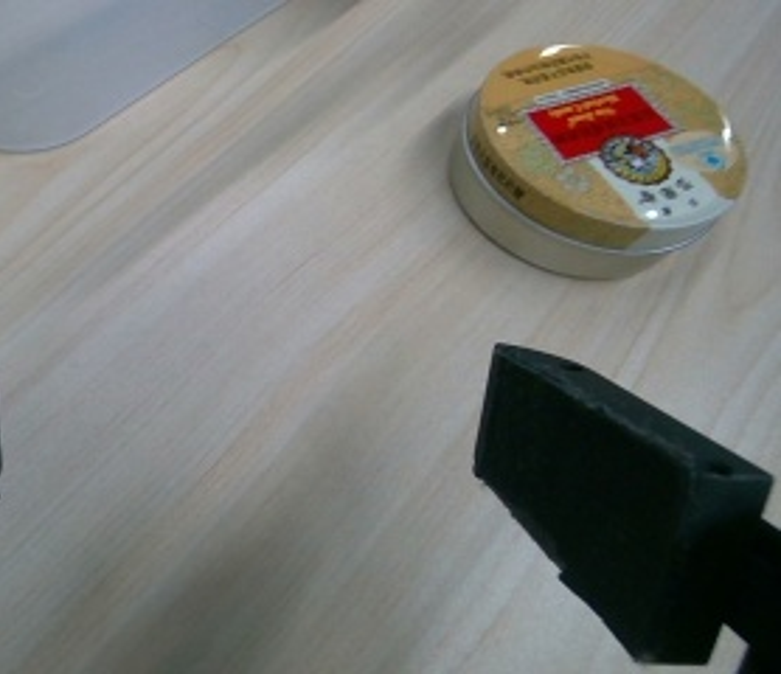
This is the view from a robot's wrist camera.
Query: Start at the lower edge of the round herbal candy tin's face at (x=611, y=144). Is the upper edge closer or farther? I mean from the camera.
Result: Farther
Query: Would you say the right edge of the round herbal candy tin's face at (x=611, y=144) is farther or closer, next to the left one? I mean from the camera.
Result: Farther
